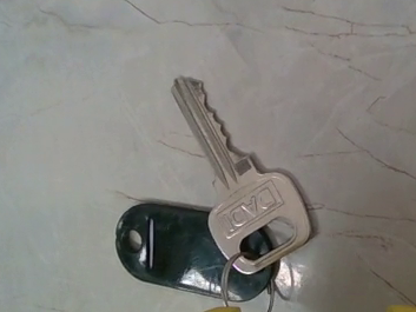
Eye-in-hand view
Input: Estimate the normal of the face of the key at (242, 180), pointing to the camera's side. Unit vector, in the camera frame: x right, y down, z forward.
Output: x=-0.53, y=0.06, z=-0.85
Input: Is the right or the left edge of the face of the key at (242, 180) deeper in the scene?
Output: left
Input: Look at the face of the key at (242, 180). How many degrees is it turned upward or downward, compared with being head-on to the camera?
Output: 7° down
